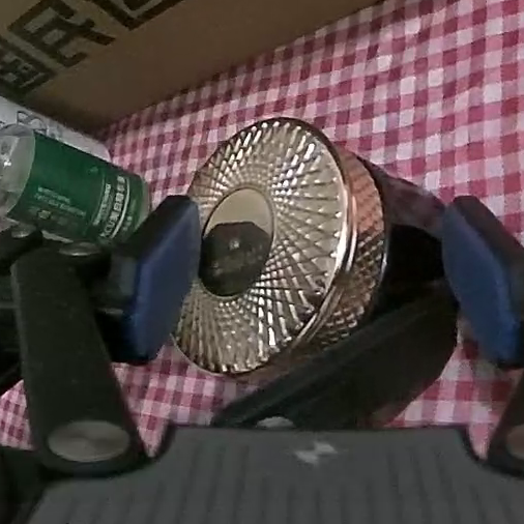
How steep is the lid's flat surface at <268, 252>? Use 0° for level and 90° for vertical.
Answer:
8 degrees
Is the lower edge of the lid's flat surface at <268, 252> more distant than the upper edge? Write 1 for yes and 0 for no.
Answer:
0
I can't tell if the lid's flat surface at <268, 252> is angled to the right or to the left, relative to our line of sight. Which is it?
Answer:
To the left
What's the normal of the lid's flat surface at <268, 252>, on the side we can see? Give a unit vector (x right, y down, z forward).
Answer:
[-0.63, -0.25, -0.74]
